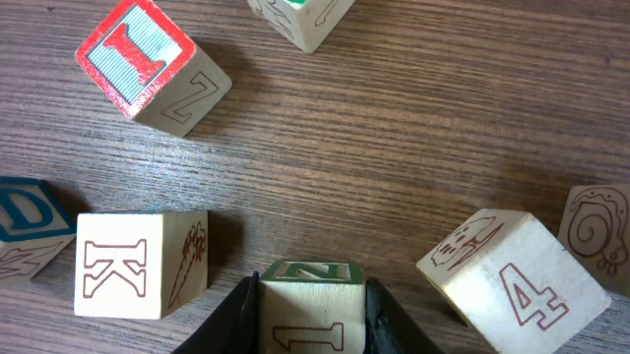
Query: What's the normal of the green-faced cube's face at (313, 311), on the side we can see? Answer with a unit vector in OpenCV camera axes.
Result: [-0.08, -0.03, -1.00]
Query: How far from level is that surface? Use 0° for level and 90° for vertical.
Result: 2 degrees.
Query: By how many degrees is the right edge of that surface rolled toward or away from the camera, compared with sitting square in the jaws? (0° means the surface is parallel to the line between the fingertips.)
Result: Toward by 5 degrees.
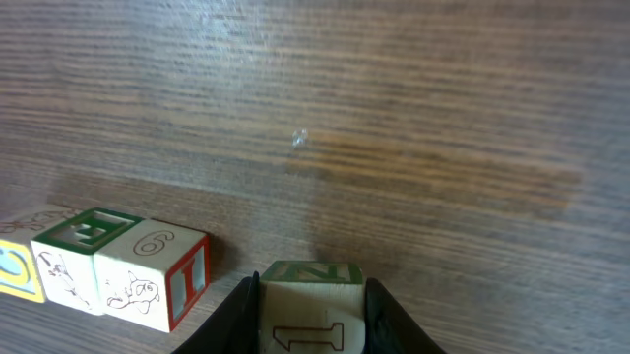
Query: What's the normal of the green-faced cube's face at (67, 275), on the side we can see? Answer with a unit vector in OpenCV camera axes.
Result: [-0.22, 0.34, -0.91]
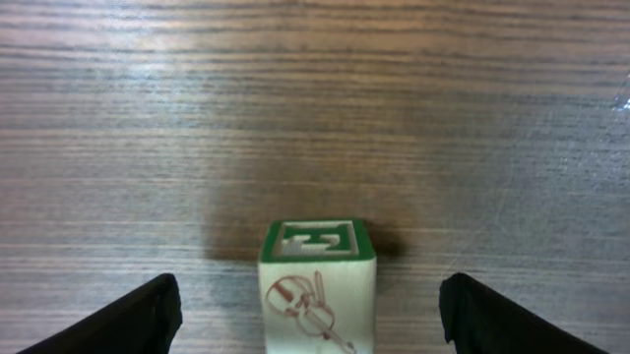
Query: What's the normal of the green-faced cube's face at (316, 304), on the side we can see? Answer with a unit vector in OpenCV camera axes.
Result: [-0.01, 0.23, -0.97]
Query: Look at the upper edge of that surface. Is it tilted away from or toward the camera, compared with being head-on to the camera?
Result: Toward.
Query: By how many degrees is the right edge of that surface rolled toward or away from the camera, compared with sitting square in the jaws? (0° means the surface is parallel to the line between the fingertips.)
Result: 0 degrees.
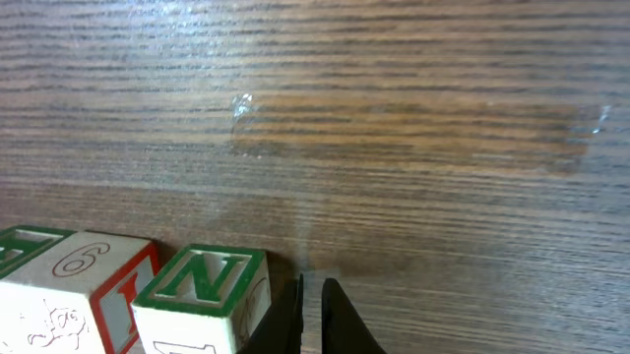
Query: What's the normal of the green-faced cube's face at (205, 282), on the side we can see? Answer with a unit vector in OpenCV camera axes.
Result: [-0.01, -0.93, -0.37]
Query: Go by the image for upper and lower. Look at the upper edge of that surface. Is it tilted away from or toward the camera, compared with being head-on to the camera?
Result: Away.
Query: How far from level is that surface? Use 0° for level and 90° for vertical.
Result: 90 degrees.
